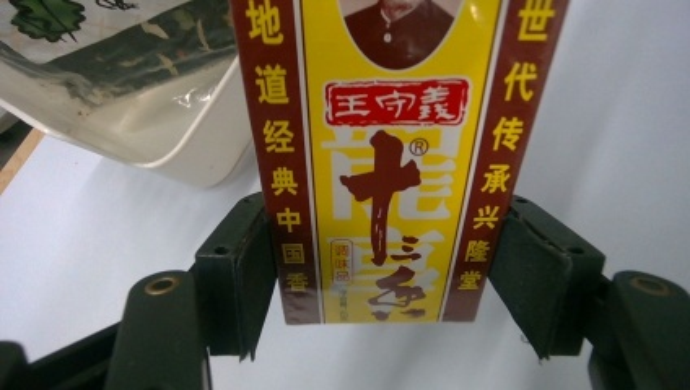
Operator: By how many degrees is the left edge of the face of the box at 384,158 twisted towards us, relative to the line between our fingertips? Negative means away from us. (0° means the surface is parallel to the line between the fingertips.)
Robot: -1
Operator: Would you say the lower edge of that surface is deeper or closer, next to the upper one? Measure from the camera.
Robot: Deeper.
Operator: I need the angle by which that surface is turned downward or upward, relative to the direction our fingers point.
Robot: Downward by 14°.
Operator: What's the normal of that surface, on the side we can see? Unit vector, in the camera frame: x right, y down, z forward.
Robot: (-0.02, 0.52, -0.86)
